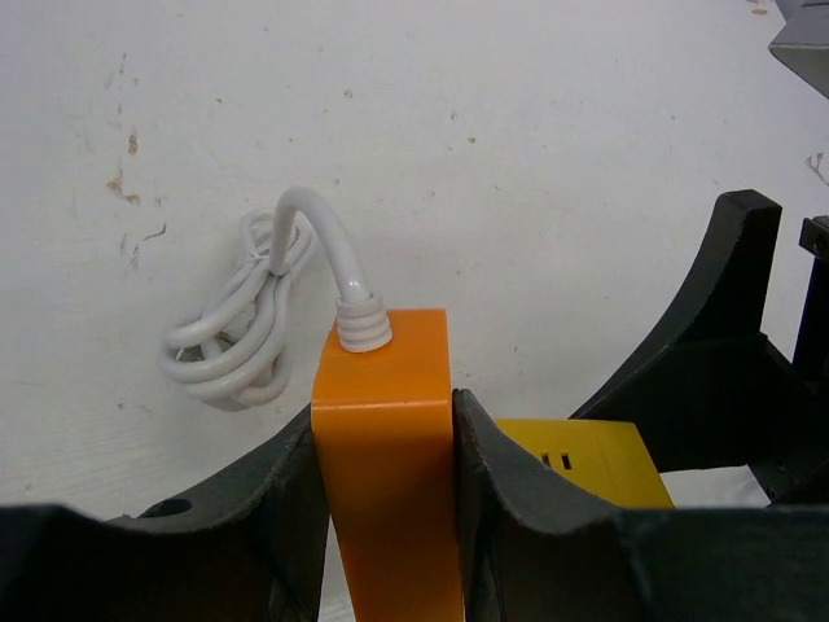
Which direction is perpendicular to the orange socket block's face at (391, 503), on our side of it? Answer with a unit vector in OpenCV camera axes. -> [0.02, 0.44, -0.90]
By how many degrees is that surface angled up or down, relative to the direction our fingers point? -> up by 22 degrees
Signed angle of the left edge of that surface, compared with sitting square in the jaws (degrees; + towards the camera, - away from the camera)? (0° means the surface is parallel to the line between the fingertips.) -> 1
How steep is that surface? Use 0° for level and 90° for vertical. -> 48 degrees
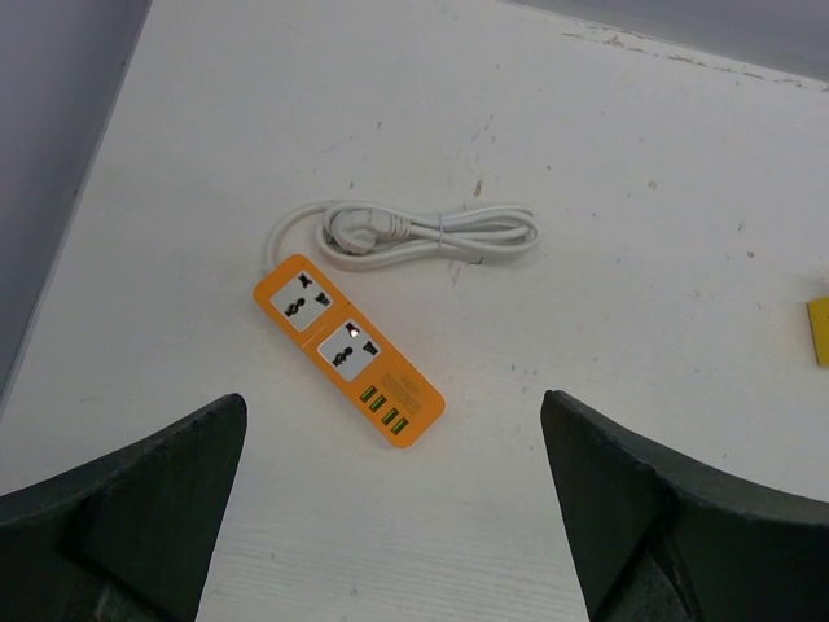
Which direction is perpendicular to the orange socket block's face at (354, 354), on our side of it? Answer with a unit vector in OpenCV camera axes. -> [0.09, -0.21, -0.97]
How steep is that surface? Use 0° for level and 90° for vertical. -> 1 degree
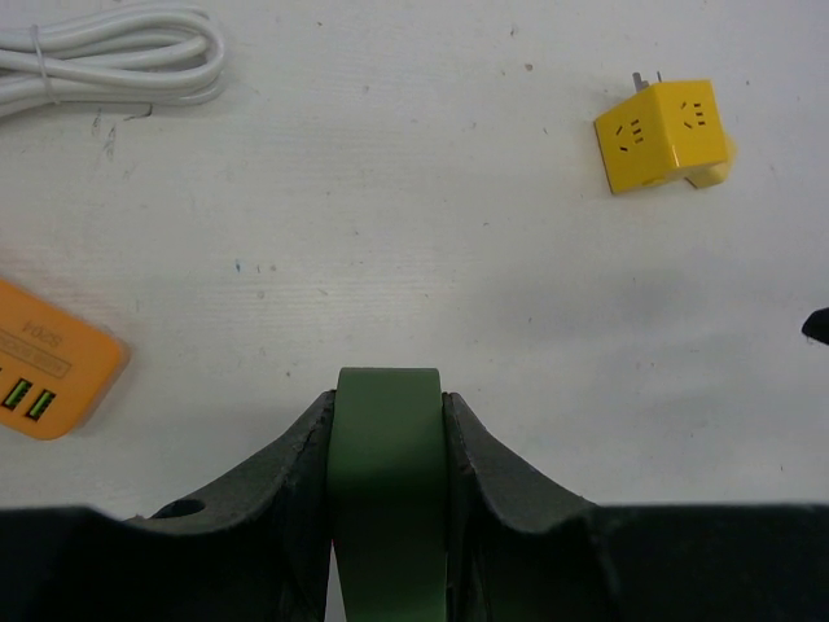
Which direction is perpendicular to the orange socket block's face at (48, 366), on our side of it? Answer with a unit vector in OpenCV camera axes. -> [0.39, -0.07, -0.92]
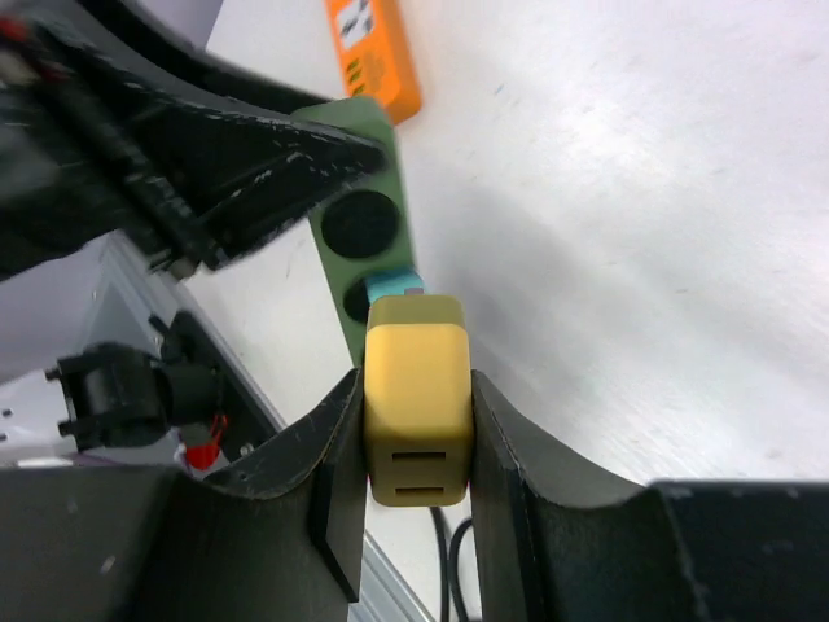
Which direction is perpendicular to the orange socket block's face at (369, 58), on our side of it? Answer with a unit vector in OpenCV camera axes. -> [-0.57, 0.02, -0.82]
